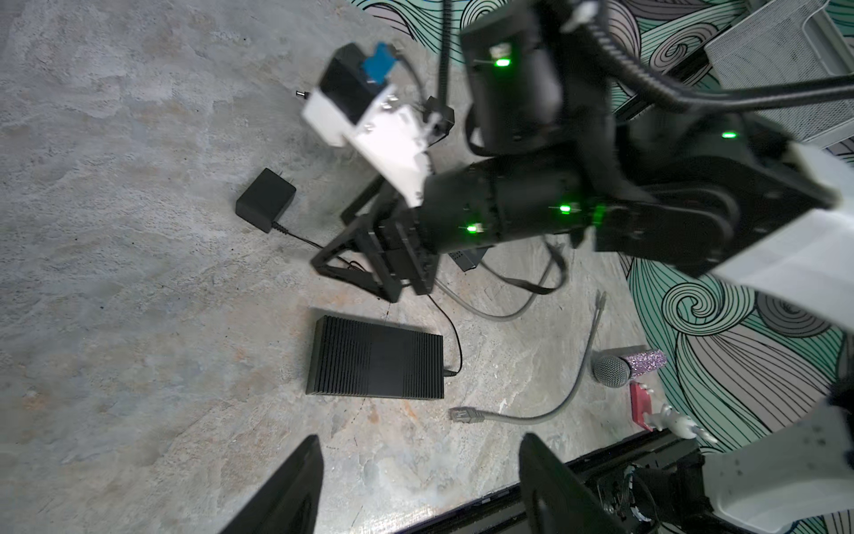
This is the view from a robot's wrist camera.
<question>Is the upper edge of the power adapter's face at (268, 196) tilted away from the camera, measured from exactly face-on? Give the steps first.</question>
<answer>Normal (right, down, forward): (0.57, -0.34, -0.75)
Result: Yes.</answer>
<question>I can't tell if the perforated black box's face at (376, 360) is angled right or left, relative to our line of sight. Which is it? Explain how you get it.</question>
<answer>Normal (right, down, forward): (0.53, -0.37, -0.76)
Result: Right.</answer>
